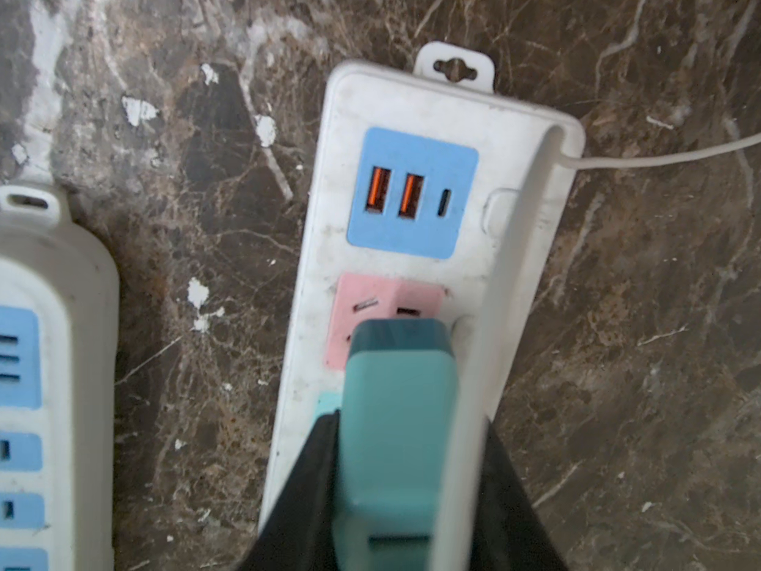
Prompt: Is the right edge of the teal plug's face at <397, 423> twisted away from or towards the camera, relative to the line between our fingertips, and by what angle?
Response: 1 deg away from the camera

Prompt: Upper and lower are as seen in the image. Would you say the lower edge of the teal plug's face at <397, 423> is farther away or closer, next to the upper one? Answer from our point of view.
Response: closer

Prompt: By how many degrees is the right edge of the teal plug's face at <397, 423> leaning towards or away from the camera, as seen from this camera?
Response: 0 deg

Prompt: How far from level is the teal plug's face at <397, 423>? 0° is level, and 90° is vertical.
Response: 77 deg

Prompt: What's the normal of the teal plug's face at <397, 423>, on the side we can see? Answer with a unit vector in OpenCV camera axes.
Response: [-0.02, -0.74, -0.68]

